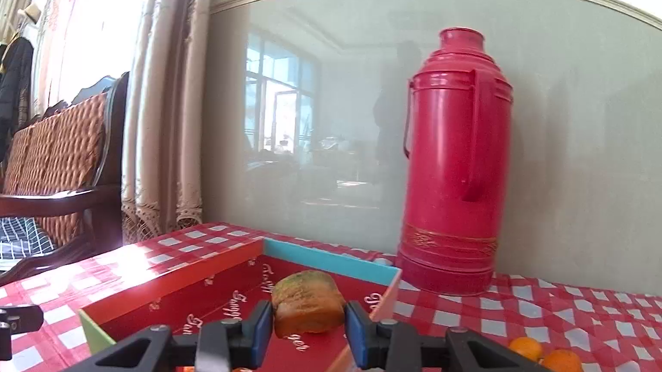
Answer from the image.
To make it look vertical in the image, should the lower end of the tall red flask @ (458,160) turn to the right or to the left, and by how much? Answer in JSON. {"turn": "right", "degrees": 5}
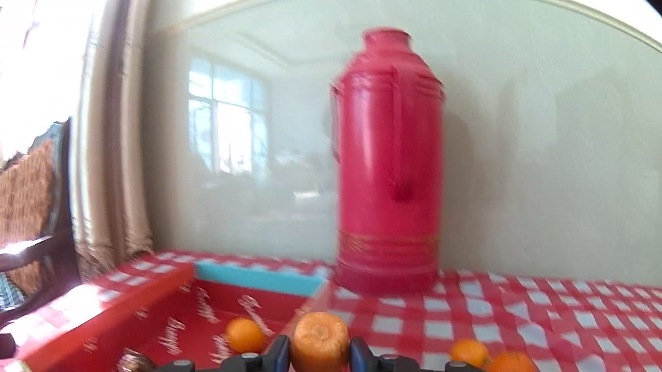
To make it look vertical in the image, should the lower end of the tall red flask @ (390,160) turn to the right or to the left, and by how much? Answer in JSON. {"turn": "left", "degrees": 1}
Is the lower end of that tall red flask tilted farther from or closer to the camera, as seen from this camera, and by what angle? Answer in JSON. {"direction": "farther", "degrees": 4}
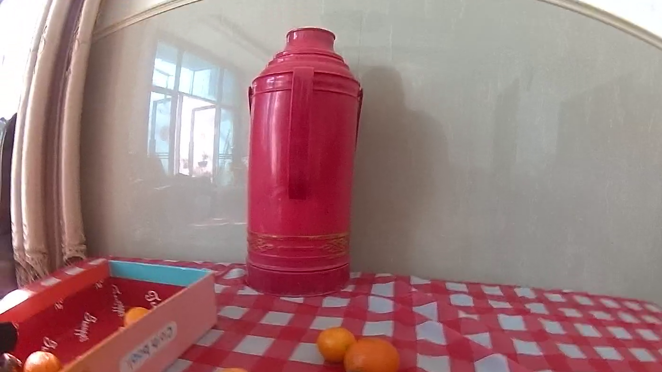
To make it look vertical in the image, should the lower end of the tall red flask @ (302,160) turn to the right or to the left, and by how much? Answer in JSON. {"turn": "right", "degrees": 3}
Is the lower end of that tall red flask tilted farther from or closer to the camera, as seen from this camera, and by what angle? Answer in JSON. {"direction": "farther", "degrees": 2}
